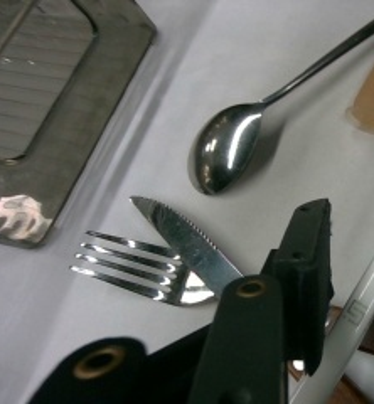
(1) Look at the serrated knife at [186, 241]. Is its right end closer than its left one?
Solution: Yes
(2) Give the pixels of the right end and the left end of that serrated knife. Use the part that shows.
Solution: [232, 285] and [137, 193]
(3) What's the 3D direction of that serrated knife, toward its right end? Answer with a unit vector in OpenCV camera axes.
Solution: x=0.57, y=0.57, z=-0.59
